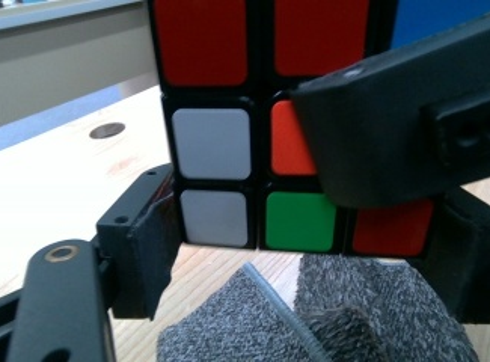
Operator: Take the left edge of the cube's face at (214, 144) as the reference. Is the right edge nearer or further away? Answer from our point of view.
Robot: nearer
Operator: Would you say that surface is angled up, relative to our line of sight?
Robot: no
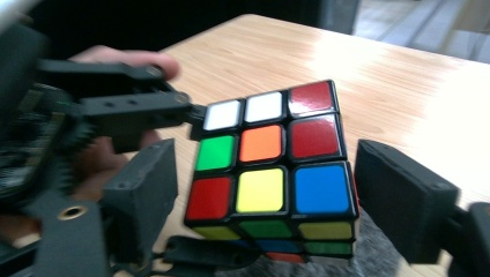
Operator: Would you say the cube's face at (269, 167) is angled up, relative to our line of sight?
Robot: yes
